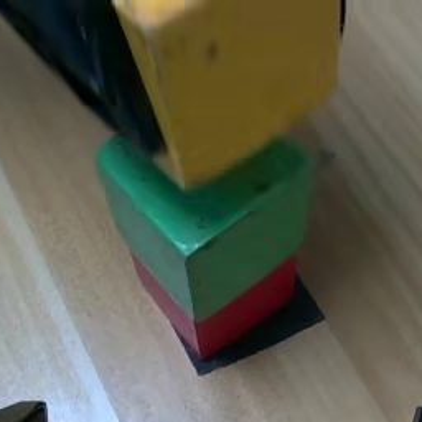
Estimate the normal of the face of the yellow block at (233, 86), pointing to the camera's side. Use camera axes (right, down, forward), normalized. [0.55, 0.54, -0.64]
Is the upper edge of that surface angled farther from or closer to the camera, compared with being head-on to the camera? Closer
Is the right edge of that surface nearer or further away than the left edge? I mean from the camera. Further away
